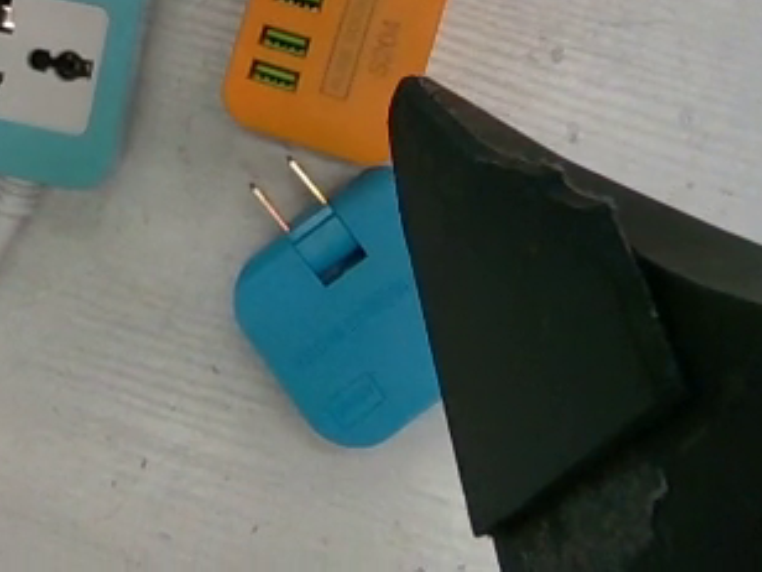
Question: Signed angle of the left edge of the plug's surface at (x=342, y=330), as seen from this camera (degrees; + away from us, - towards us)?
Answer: 0

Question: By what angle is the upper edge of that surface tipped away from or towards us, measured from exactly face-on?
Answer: 11° towards

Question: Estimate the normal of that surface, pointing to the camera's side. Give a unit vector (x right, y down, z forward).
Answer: [0.04, 0.14, -0.99]

